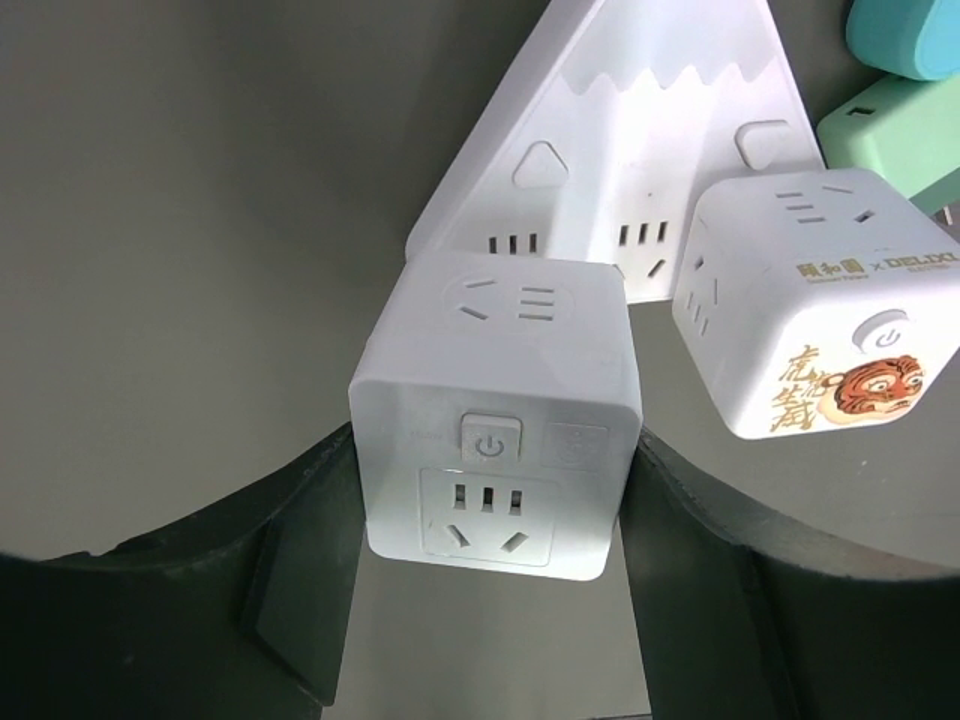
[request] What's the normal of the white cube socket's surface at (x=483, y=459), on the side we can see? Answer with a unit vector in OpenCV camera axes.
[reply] x=-0.11, y=0.52, z=-0.84
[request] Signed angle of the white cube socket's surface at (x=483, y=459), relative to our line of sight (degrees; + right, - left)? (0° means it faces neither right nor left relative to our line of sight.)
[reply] -8
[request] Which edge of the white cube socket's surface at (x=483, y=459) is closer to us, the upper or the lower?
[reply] Upper
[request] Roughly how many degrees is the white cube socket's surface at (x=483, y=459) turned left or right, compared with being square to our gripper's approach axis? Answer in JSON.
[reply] {"direction": "left", "degrees": 5}
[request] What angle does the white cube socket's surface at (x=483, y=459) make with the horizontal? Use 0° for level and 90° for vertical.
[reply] 12°
